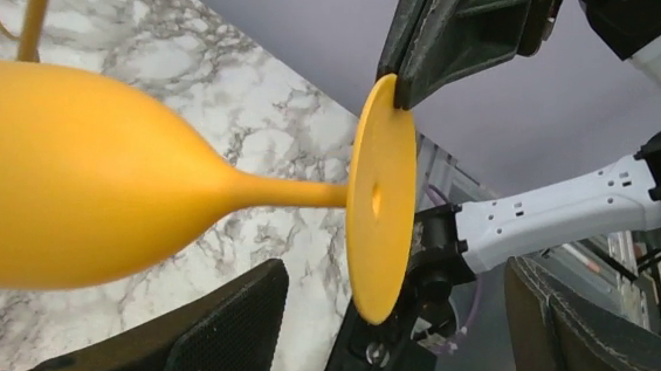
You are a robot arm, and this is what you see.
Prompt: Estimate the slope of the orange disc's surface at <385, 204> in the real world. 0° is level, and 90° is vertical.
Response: 46°

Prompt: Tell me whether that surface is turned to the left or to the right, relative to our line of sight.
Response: To the right

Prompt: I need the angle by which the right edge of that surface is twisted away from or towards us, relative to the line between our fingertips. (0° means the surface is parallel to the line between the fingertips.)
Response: Away from us by 76°

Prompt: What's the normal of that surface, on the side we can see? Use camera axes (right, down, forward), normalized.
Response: x=0.92, y=0.04, z=-0.39

